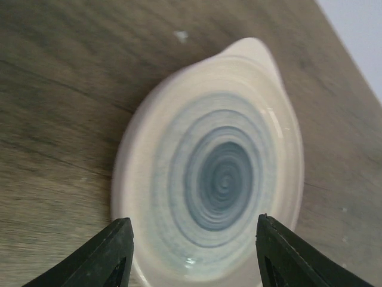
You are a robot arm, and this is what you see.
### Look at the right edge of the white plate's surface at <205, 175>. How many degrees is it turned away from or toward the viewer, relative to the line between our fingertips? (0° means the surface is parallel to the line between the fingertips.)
Away from the viewer by 39 degrees

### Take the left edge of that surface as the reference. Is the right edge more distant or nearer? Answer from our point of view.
More distant

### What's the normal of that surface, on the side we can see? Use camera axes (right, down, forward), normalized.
x=0.61, y=0.05, z=-0.79

